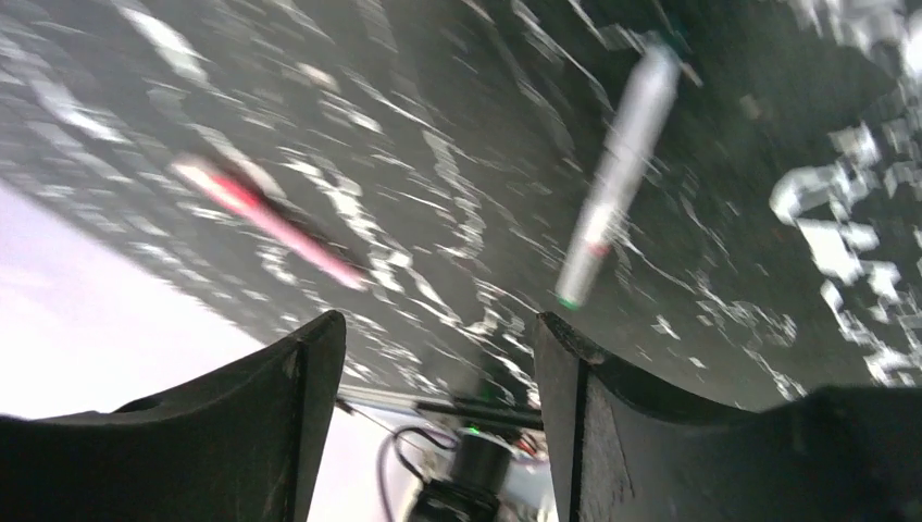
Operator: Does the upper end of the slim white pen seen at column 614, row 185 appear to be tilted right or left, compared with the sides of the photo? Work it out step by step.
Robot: Ends: upper column 670, row 46; lower column 565, row 306
Result: Right
